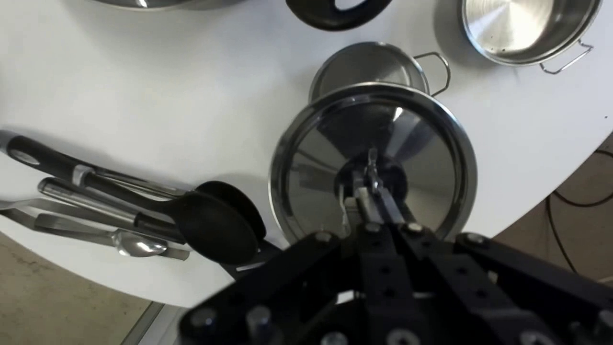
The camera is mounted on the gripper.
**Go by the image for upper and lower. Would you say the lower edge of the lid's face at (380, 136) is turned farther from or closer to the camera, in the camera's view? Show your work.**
Normal (right, down, forward): [-0.08, 0.25, -0.96]
Result: Farther.

